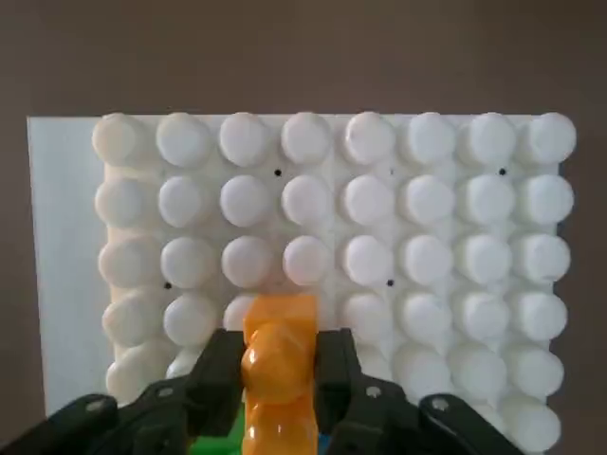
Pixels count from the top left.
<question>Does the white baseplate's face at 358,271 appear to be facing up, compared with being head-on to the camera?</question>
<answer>no</answer>
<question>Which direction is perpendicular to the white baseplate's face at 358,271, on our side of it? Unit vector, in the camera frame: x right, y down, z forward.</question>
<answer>x=0.01, y=0.08, z=-1.00</answer>
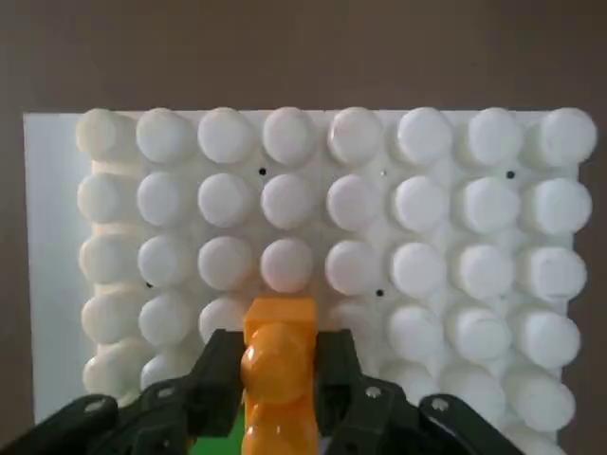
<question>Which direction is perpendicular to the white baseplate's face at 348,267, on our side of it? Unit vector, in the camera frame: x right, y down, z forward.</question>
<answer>x=-0.10, y=0.07, z=-0.99</answer>
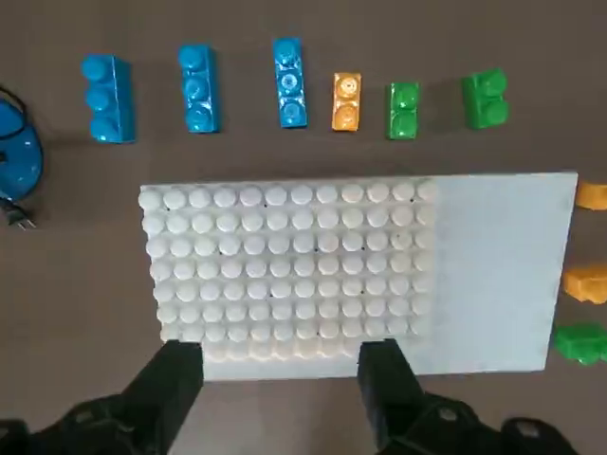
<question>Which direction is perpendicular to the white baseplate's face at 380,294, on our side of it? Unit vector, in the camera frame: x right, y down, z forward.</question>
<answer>x=0.06, y=0.24, z=-0.97</answer>
